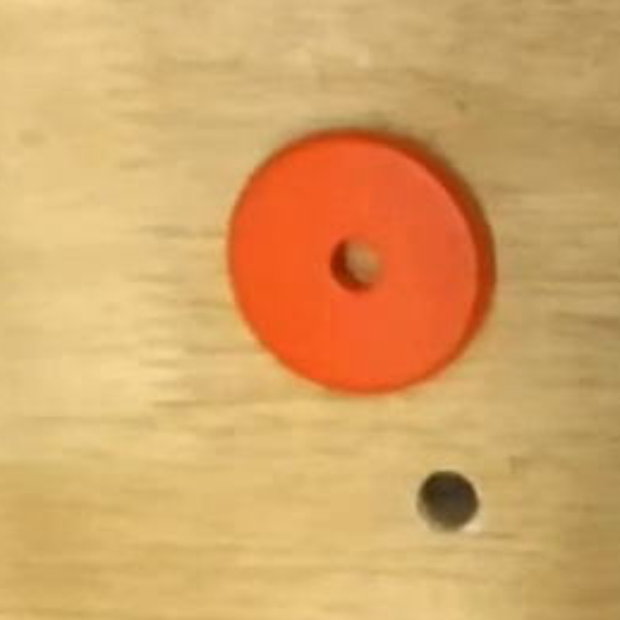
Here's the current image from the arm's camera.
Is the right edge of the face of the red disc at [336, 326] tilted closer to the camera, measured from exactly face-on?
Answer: Yep.
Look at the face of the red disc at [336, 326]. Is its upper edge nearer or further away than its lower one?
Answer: Nearer.
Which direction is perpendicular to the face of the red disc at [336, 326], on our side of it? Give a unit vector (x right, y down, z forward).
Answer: [-0.25, 0.13, -0.96]
